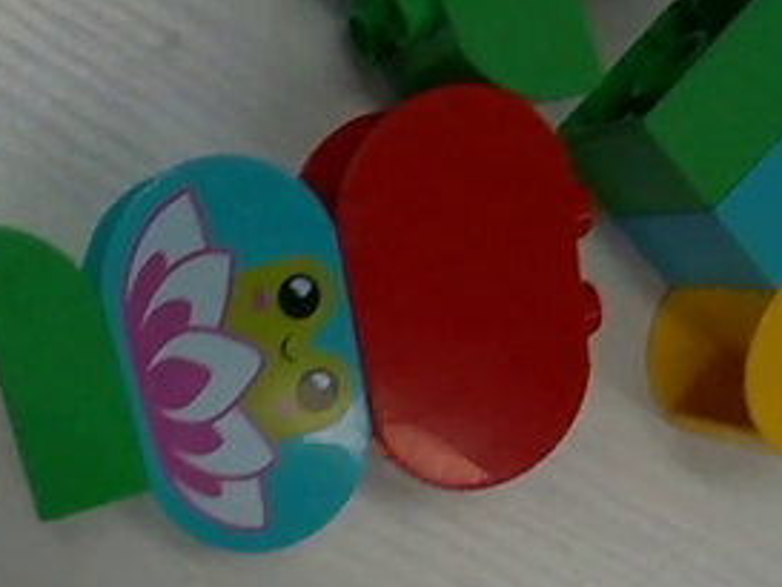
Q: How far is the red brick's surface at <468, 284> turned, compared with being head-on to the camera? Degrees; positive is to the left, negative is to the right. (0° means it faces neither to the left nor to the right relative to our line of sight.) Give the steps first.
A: Normal (right, down, forward): x=0.34, y=0.04, z=-0.94
Result: -24
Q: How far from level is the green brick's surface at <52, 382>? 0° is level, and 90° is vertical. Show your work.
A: Normal (right, down, forward): x=0.37, y=0.02, z=-0.93
Up: x=0.34, y=0.03, z=-0.94
Result: 2 deg.
